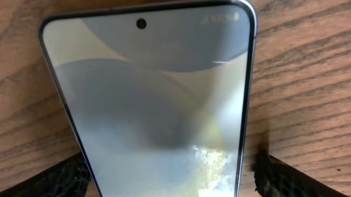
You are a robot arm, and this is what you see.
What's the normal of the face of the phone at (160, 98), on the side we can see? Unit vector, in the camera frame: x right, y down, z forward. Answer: x=-0.01, y=0.42, z=-0.91
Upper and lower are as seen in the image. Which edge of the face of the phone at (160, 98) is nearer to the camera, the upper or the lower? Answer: upper
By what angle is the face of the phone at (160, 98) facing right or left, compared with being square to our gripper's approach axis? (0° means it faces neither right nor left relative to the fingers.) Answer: 0°
